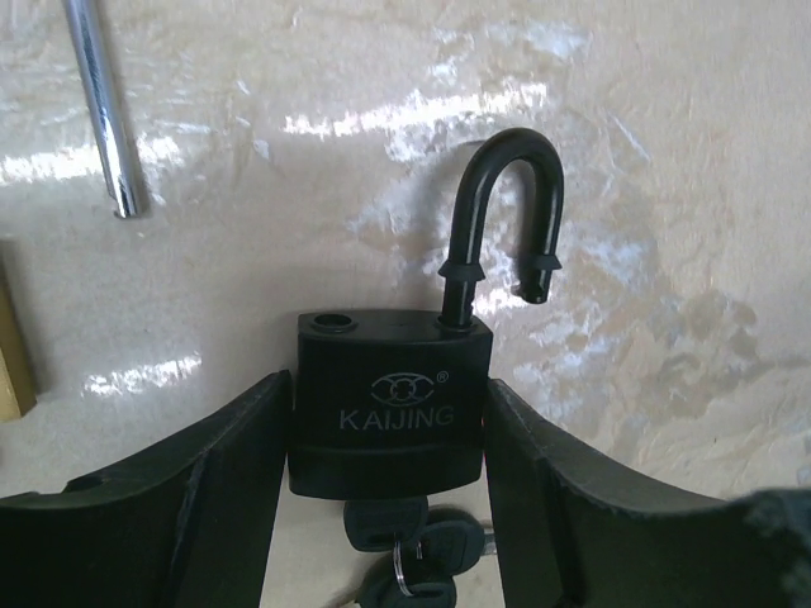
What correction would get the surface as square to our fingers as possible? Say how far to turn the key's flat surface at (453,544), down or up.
Turn it down by 39°.
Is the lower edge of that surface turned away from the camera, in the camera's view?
Yes.
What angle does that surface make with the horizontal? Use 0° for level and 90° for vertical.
7°.
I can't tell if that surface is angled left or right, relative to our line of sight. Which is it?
Right.
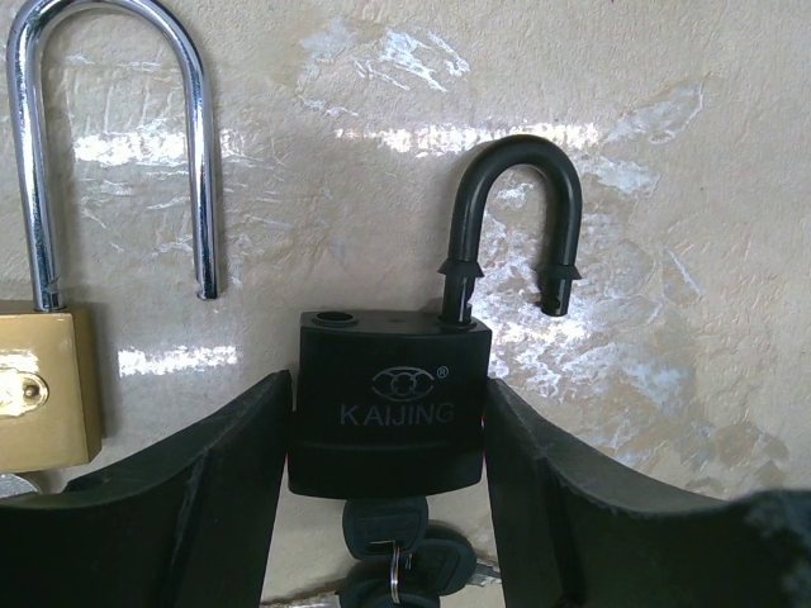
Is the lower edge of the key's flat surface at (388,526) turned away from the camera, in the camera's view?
Yes.
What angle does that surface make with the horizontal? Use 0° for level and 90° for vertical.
7°.
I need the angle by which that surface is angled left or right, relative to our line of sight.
Right by 15°.
